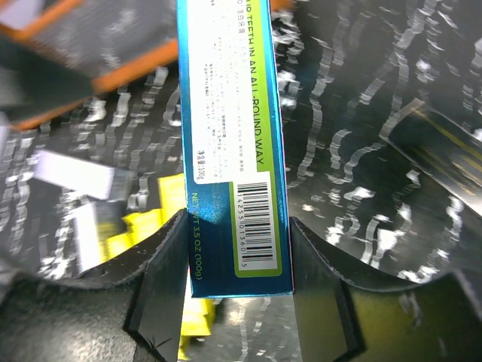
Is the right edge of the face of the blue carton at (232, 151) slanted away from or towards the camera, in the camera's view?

towards the camera

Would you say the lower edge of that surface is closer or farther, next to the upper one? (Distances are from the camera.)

closer

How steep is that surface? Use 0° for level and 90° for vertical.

15°

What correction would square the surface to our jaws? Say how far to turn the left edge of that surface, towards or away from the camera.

turn it 10° towards the camera

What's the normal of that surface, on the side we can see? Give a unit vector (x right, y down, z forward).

x=-0.18, y=-0.14, z=-0.97

